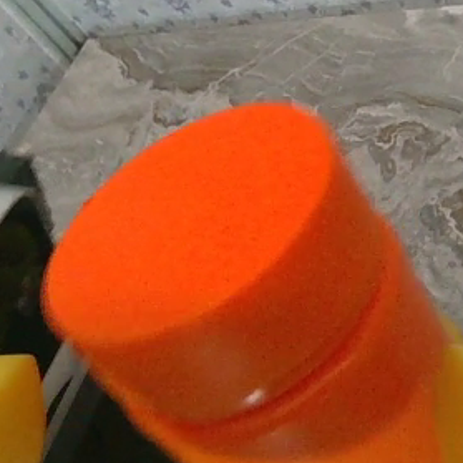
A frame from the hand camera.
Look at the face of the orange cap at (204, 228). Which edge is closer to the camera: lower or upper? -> lower
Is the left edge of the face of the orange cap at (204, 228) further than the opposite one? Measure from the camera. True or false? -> true
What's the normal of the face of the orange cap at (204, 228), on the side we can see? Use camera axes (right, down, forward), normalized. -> [-0.41, -0.70, -0.59]
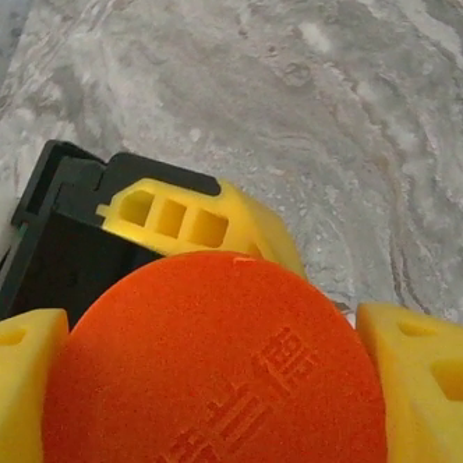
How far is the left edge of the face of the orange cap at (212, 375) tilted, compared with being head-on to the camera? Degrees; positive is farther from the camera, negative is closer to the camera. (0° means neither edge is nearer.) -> -1
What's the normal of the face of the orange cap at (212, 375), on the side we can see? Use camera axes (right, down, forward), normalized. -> [0.05, -0.15, -0.99]
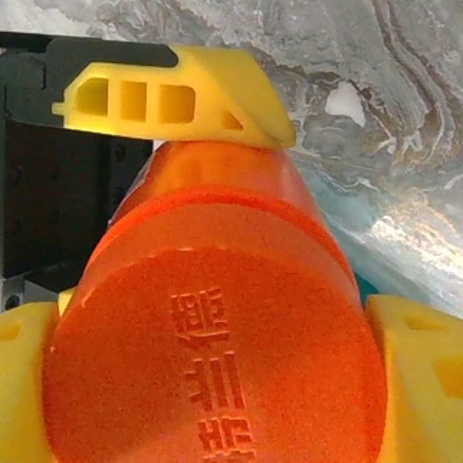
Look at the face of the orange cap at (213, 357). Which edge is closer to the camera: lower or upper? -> upper
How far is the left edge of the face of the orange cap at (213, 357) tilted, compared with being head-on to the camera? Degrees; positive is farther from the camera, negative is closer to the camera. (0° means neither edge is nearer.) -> 0
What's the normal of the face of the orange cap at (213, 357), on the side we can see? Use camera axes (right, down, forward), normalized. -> [0.03, 0.31, -0.95]
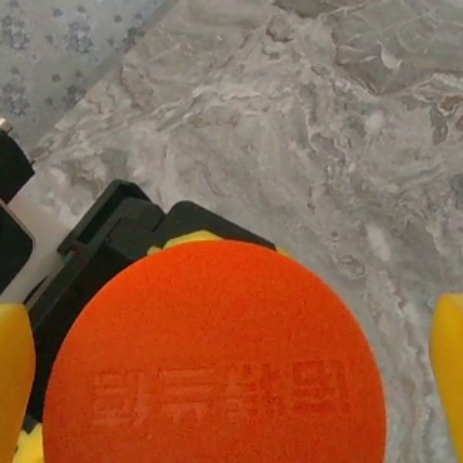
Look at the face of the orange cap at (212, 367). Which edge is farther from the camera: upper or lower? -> upper
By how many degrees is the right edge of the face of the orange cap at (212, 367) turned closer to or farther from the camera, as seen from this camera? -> closer by 4°
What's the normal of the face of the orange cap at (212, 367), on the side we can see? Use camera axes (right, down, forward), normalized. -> [-0.04, -0.38, -0.92]
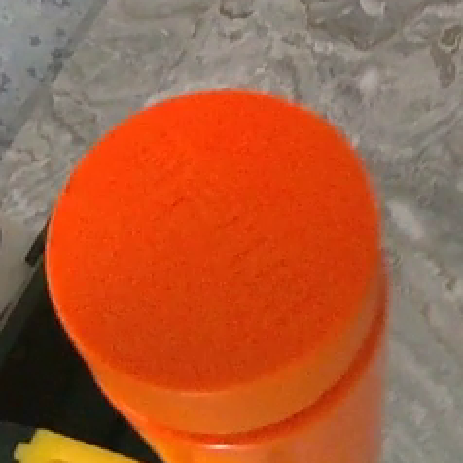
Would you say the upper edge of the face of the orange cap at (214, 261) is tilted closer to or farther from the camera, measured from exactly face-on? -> farther
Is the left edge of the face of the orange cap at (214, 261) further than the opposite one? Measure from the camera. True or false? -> true
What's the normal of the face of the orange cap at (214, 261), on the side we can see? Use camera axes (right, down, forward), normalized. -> [-0.13, -0.47, -0.87]
